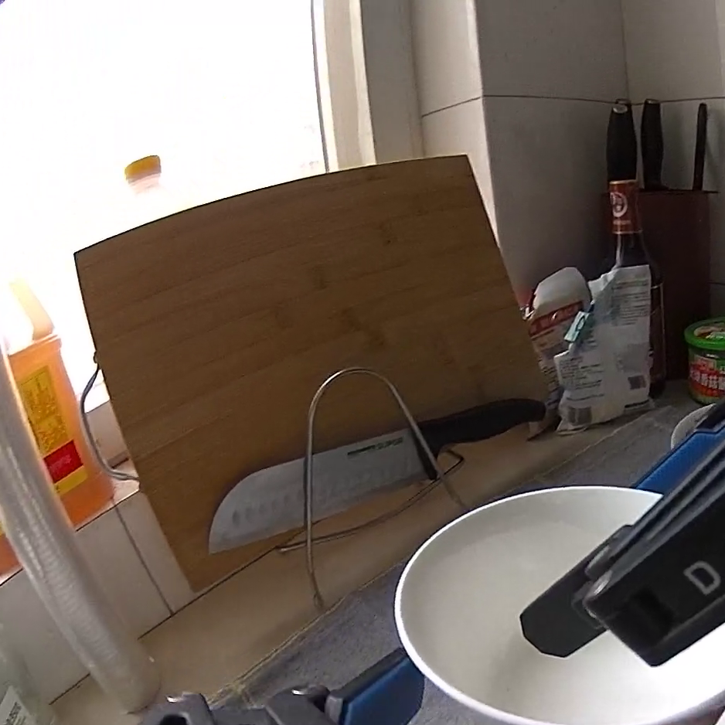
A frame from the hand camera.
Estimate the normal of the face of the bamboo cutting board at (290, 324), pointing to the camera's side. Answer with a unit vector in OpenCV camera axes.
x=0.38, y=-0.21, z=-0.90
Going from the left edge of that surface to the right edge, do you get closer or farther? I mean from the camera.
farther
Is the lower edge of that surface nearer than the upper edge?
yes
